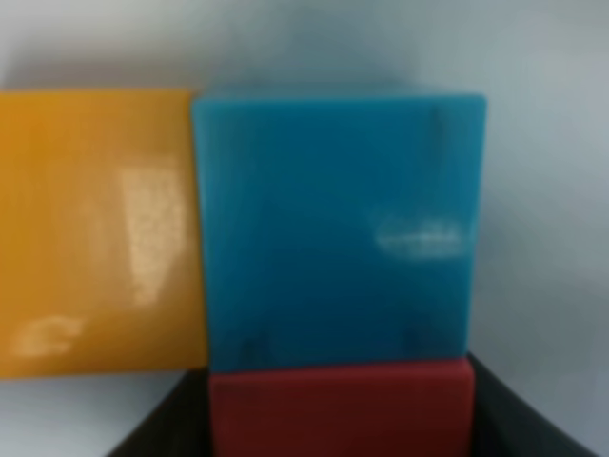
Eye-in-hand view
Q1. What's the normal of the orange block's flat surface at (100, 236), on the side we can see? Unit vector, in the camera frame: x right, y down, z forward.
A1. [0.10, 0.20, -0.98]

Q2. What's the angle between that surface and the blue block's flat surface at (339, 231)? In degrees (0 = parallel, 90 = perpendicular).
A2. 3 deg.

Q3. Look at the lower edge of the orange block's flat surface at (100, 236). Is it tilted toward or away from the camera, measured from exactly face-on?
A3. Away from the camera.

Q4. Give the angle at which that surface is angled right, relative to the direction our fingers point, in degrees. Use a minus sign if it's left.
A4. 4

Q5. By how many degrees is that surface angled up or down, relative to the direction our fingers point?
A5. 11 deg up.

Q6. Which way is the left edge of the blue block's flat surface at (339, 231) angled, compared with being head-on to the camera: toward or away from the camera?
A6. Toward the camera.

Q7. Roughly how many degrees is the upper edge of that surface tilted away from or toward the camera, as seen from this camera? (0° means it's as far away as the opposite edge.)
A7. 14 deg toward the camera.

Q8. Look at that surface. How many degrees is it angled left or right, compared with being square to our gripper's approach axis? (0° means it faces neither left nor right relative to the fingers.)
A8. 3 deg right.

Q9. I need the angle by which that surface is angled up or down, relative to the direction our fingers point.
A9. 9 deg up.

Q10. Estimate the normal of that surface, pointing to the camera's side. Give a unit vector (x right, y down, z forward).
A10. [0.08, 0.24, -0.97]

